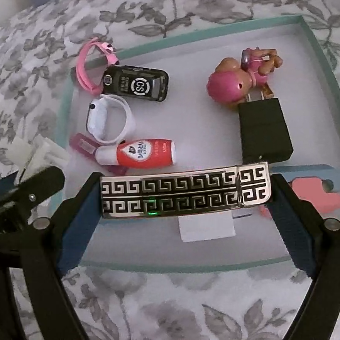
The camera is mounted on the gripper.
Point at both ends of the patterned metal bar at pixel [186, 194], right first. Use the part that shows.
[270, 181] and [101, 200]

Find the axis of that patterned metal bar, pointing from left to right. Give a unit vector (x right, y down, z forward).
(0.99, -0.11, -0.08)

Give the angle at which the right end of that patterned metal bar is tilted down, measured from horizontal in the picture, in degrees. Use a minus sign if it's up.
-6

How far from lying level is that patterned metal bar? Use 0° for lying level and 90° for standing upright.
12 deg

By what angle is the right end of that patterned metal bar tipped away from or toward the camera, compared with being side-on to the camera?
toward by 1 deg

